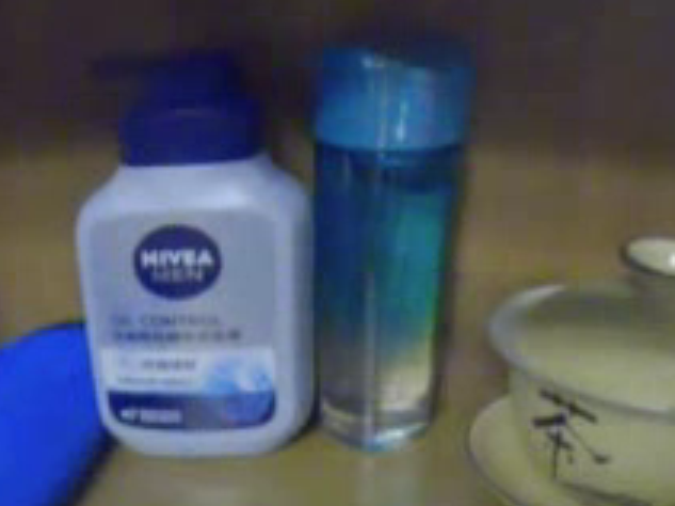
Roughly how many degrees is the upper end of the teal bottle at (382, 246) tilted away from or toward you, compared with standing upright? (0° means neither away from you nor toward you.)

6° toward

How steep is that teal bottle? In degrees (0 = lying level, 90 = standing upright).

84°

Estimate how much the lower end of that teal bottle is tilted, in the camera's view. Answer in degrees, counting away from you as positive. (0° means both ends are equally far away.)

25

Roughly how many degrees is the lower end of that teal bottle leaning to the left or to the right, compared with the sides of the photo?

3° left

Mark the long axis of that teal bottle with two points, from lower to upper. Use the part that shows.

(376, 450) and (394, 48)

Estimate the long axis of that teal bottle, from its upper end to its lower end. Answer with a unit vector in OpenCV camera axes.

x=0.01, y=0.91, z=0.41

